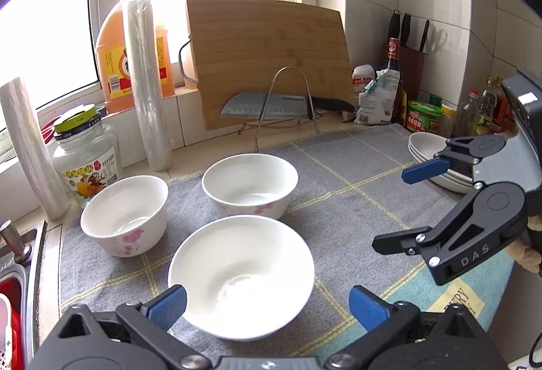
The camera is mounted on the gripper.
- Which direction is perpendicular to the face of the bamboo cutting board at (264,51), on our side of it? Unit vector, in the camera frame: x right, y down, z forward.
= (0.50, 0.18, -0.85)
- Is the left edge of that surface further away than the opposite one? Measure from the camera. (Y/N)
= N
